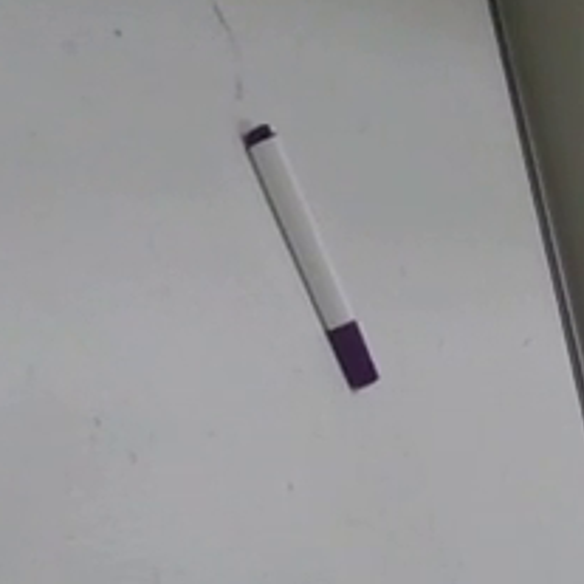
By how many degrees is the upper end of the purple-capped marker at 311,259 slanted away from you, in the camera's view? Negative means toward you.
-2

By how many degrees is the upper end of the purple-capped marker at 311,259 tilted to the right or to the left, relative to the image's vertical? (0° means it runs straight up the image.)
To the left by 23 degrees

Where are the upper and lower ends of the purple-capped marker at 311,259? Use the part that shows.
255,127 and 365,386

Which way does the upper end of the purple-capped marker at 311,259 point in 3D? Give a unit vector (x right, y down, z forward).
[-0.40, -0.91, -0.05]

